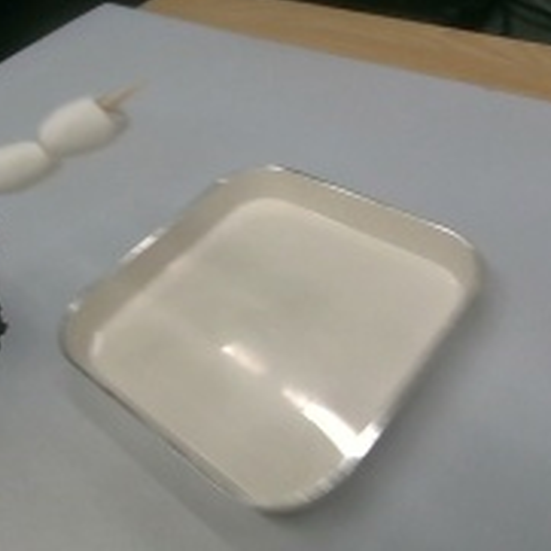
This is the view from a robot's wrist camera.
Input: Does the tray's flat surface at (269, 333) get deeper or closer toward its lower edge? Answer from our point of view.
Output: Closer.
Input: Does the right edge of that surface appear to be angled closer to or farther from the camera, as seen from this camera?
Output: Closer to the camera.
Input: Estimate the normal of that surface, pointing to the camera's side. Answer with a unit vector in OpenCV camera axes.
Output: (-0.17, -0.67, -0.72)
